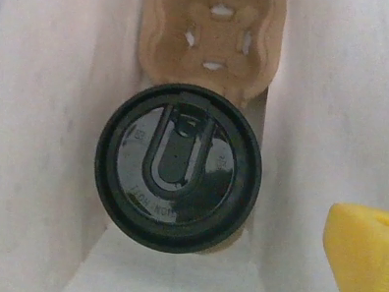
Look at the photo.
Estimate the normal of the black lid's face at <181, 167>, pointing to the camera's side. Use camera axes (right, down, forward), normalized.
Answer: [-0.10, -0.05, -0.99]
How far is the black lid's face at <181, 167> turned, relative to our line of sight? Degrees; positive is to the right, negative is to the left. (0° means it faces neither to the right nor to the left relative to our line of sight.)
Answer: -8
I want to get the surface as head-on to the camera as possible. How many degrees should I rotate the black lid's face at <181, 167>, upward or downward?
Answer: 0 deg
